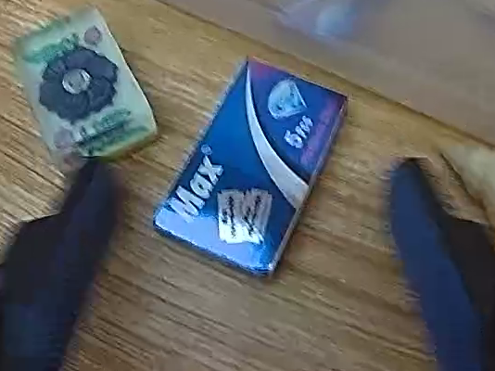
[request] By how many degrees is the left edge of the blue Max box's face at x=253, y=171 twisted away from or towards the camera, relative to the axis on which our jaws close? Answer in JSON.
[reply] {"direction": "towards", "degrees": 1}
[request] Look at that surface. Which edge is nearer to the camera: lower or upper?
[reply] Lower
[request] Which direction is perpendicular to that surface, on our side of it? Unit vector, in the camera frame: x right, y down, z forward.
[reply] (0.01, -0.35, -0.94)
